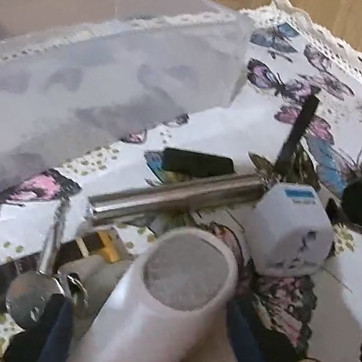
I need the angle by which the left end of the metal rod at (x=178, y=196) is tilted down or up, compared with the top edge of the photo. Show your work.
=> Ends: left (x=88, y=210); right (x=269, y=184)
Result: Down by 8 deg
